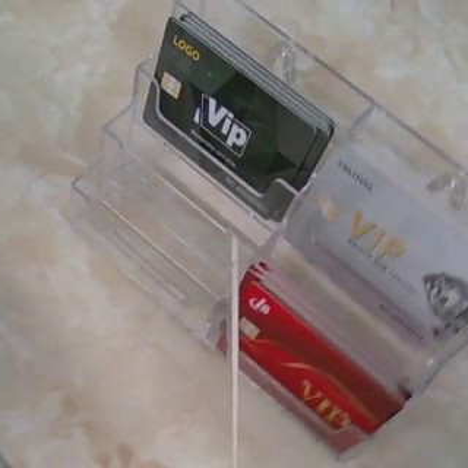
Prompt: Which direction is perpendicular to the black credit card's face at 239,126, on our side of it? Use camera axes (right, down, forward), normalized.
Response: [-0.57, 0.35, -0.74]

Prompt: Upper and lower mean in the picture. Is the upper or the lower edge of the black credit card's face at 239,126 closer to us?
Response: Upper.

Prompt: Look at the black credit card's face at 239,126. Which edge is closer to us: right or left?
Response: Right.

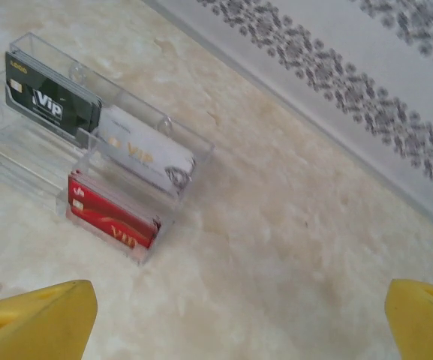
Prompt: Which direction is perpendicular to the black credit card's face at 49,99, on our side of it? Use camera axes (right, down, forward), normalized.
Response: [-0.35, 0.45, -0.82]

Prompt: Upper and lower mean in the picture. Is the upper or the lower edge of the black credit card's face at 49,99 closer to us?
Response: Upper.

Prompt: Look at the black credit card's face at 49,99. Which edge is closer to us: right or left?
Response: Right.

